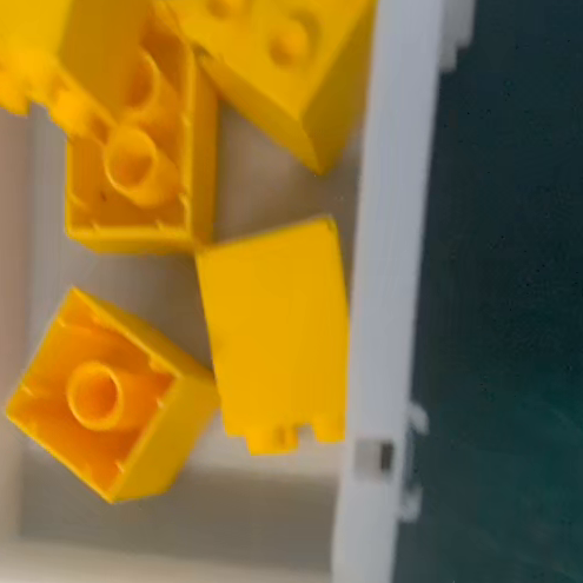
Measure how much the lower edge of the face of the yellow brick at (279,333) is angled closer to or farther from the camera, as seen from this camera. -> 8 degrees closer.
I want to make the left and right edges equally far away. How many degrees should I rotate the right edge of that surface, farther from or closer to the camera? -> Turn it 8 degrees farther from the camera.
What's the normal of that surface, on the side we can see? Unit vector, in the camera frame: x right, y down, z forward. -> x=-0.12, y=-0.17, z=-0.98
